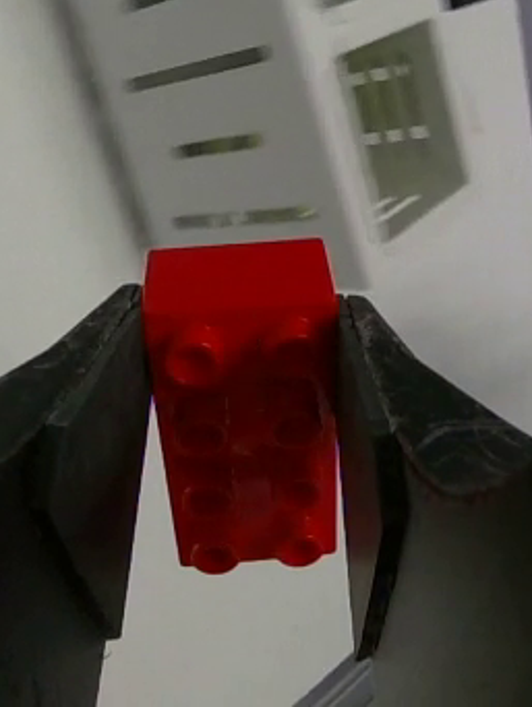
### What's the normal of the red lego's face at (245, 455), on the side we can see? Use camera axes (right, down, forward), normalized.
(0.05, 0.60, -0.80)

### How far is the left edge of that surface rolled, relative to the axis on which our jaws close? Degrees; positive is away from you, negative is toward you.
-4

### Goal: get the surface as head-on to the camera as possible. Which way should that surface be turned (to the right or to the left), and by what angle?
Turn it 2° to the left.

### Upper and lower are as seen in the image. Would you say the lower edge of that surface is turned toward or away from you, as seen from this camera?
Away from me.

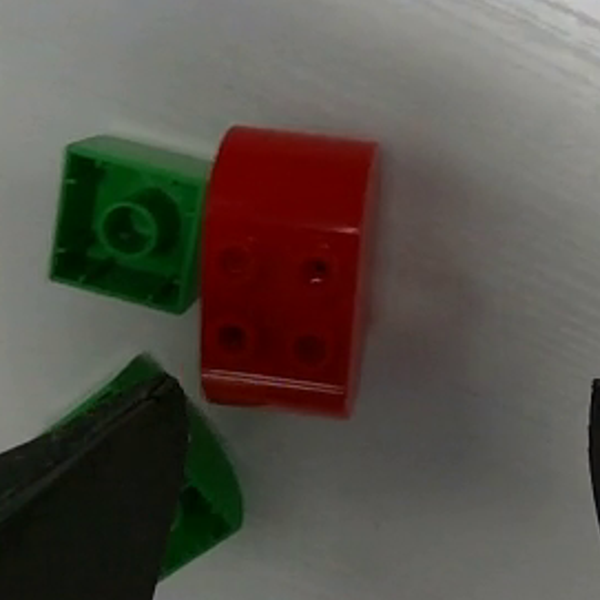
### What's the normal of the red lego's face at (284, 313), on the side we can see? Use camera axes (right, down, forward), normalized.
(-0.15, 0.28, -0.95)

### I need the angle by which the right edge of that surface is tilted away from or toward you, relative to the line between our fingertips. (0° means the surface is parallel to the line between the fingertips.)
1° toward me.

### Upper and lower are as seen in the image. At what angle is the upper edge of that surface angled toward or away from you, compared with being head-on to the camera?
17° toward me.

